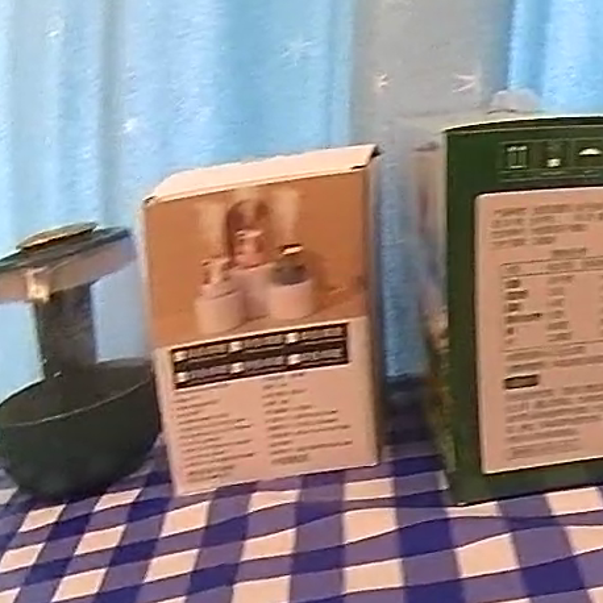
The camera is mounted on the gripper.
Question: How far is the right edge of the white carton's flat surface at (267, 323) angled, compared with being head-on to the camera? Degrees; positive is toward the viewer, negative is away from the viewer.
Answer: 10

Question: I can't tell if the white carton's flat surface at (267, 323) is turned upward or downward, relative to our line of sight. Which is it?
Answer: down

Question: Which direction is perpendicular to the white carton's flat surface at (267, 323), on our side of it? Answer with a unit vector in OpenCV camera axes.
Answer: [-0.14, 0.19, -0.97]

